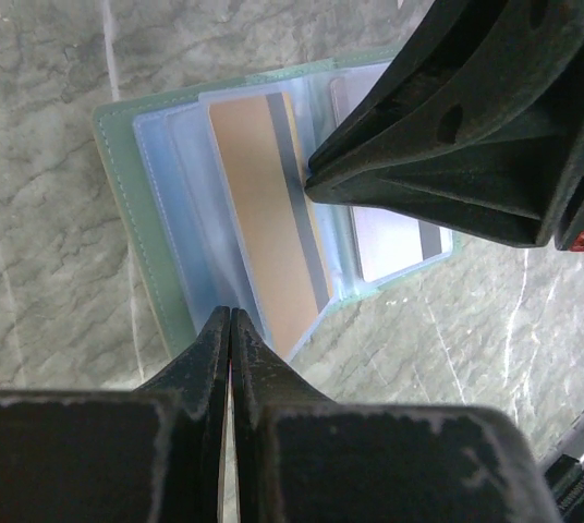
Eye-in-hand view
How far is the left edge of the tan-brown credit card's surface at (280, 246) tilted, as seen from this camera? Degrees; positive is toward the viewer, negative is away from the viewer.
34
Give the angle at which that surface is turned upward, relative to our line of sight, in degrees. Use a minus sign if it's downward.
-3
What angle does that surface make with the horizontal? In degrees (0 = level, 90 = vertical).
5°
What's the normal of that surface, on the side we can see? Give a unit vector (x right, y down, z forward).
(0.57, 0.07, -0.82)
